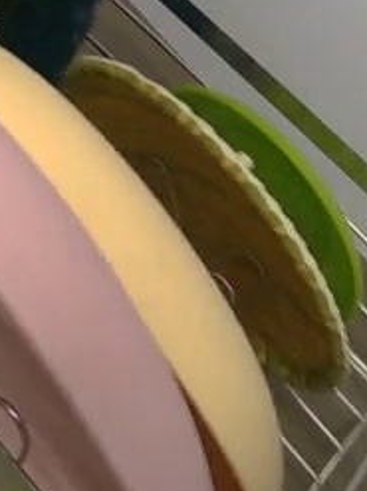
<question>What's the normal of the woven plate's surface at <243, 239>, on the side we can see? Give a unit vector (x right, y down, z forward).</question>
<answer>(-0.69, 0.60, -0.40)</answer>
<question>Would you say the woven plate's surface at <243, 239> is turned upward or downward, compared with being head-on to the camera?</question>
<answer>downward</answer>
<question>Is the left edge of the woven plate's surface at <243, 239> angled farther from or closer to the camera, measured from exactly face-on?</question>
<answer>farther from the camera</answer>
